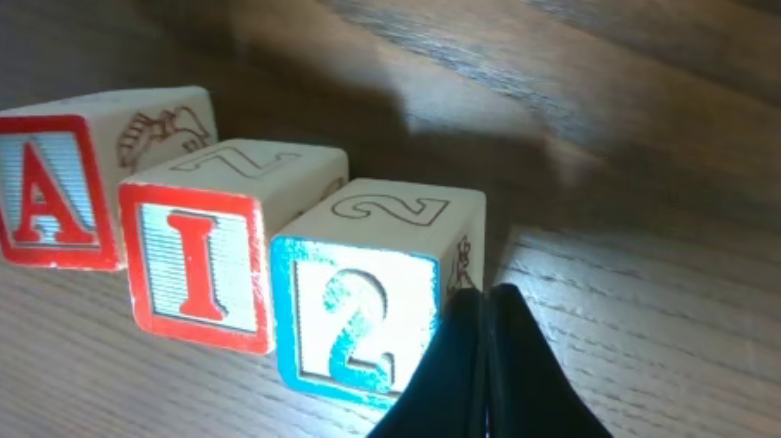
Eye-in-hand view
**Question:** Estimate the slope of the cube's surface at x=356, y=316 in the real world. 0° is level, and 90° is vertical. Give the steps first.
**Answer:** Normal (right, down, forward): [-0.37, 0.34, -0.87]
Up: [-0.39, 0.36, -0.84]
Result: 3 degrees

